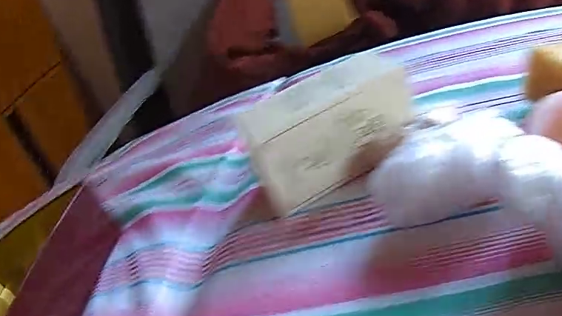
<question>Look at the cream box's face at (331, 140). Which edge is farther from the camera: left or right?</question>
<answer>right</answer>
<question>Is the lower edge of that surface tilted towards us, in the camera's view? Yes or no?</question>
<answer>no</answer>
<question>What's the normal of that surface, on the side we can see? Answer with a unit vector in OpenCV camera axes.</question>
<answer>(0.27, 0.35, -0.90)</answer>
